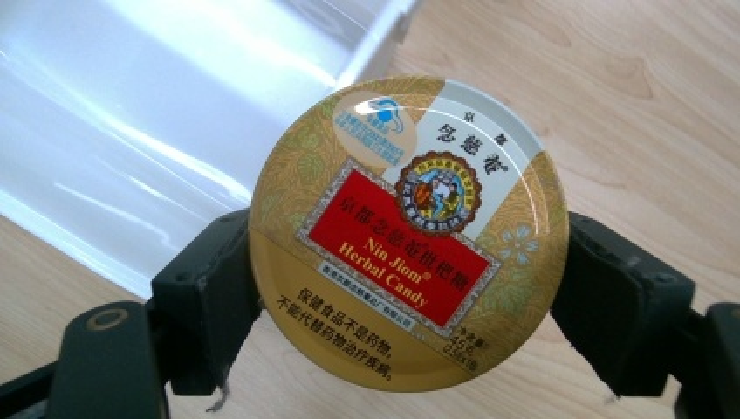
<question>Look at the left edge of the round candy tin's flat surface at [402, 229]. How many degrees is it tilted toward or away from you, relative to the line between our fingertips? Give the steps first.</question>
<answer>Normal (right, down, forward): x=-0.02, y=0.09, z=-1.00
Line between the fingertips: x=1.00, y=0.01, z=0.01
Result: 1° away.</answer>
